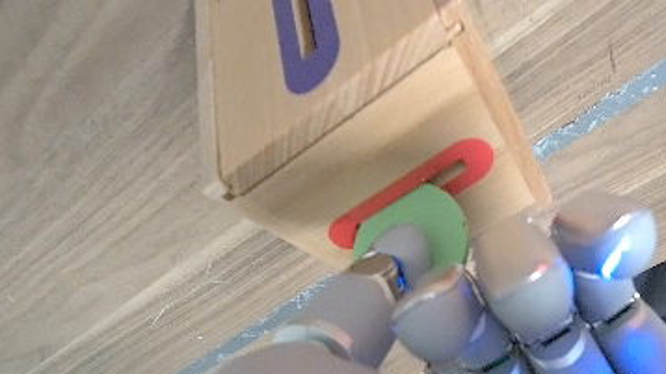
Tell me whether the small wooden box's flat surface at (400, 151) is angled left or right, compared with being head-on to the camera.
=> right
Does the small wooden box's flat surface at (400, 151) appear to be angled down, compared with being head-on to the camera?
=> yes
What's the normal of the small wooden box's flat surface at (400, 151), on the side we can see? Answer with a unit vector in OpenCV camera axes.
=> (0.08, 0.71, -0.70)
